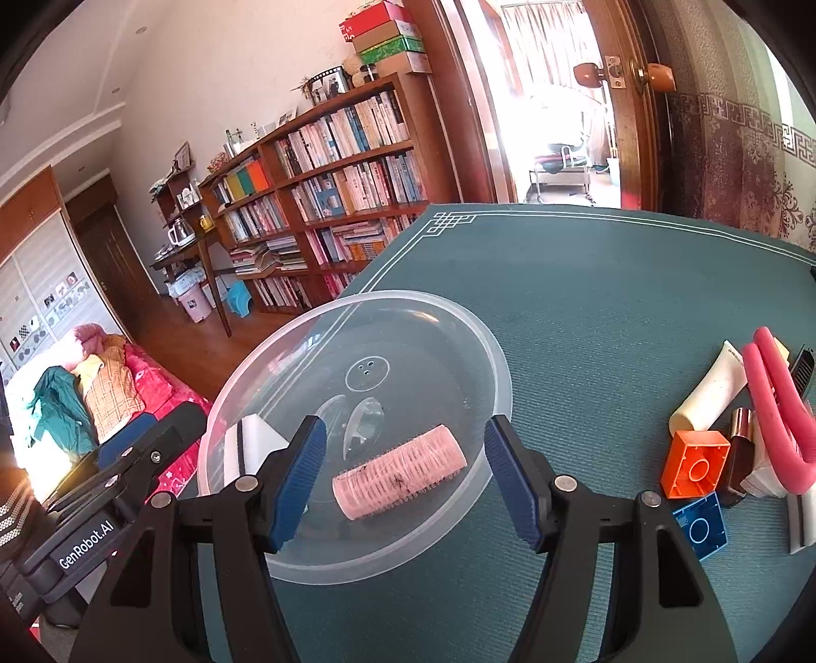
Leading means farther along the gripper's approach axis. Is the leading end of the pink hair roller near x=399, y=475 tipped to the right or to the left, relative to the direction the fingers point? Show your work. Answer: Ends: right x=458, y=443; left x=338, y=505
Axis, left to right (right, down, forward): [0.88, -0.45, 0.18]
Fingers: [-0.02, -0.23, 0.97]
Result: Right.
